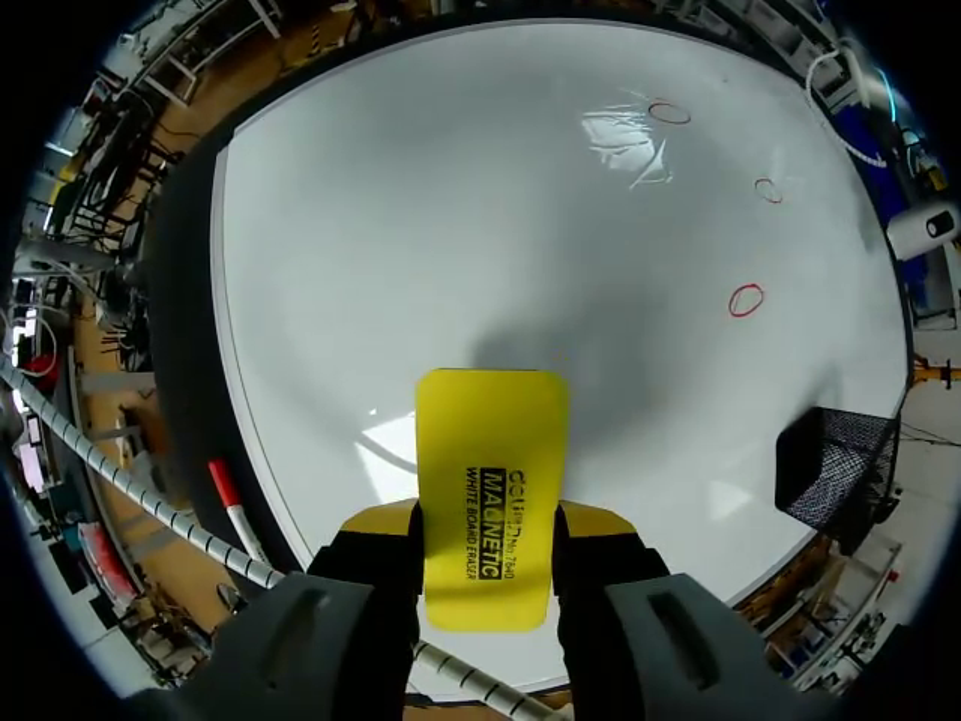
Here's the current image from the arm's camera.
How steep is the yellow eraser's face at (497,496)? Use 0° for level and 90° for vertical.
5°
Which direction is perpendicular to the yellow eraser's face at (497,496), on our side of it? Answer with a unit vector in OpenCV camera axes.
x=-0.01, y=-0.08, z=-1.00
